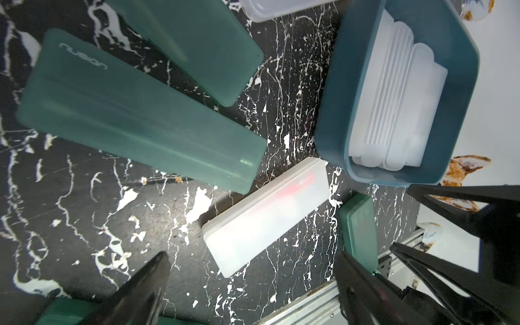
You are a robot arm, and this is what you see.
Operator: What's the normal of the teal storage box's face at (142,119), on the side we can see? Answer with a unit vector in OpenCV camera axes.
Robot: [0.50, 0.22, -0.84]
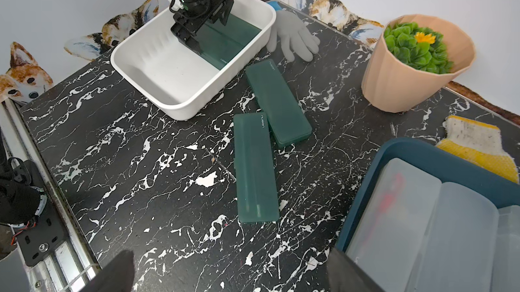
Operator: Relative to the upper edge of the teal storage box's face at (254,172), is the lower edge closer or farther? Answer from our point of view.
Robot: closer
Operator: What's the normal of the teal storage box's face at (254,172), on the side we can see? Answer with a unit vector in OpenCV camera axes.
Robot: [0.02, -0.43, -0.90]
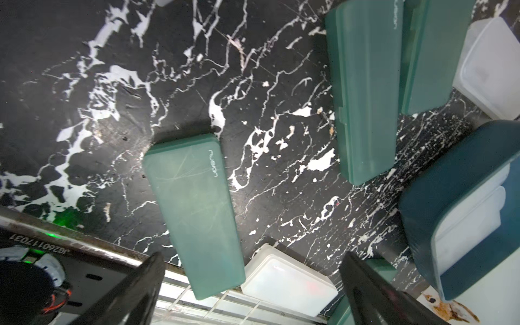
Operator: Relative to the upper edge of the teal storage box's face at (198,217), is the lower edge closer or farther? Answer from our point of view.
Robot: farther
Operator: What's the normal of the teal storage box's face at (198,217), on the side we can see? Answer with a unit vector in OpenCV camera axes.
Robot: [0.34, 0.40, -0.85]
